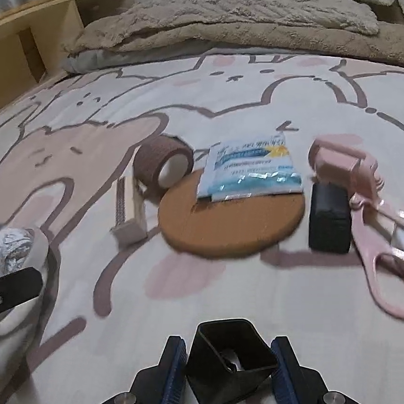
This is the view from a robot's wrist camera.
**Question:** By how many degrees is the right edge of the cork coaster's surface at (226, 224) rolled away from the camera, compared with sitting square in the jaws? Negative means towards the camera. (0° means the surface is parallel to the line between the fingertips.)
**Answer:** -10

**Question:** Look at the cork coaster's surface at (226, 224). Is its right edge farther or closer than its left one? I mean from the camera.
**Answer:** closer

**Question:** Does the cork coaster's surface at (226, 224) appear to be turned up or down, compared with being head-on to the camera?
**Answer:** up

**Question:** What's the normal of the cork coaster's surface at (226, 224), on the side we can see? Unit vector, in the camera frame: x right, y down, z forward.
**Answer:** [-0.23, -0.75, -0.62]

